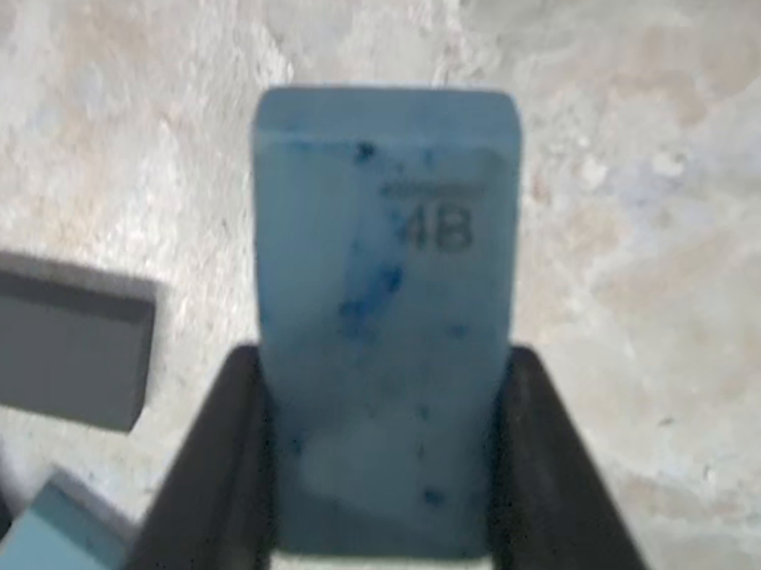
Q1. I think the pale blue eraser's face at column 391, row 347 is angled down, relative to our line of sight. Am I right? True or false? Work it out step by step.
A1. Normal (right, down, forward): (0.01, 0.56, -0.83)
Result: true

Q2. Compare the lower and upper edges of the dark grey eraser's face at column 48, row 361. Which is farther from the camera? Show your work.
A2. Normal (right, down, forward): (-0.10, 0.41, -0.91)
Result: the lower edge

